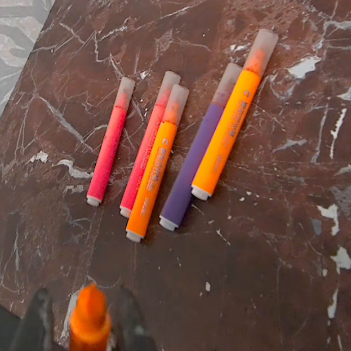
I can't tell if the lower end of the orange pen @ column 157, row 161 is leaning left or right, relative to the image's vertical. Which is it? Left
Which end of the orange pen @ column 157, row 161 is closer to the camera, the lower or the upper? Lower
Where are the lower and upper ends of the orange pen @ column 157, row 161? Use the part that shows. column 132, row 240 and column 181, row 85
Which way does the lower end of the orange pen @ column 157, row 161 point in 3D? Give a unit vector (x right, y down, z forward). [-0.31, 0.92, -0.22]
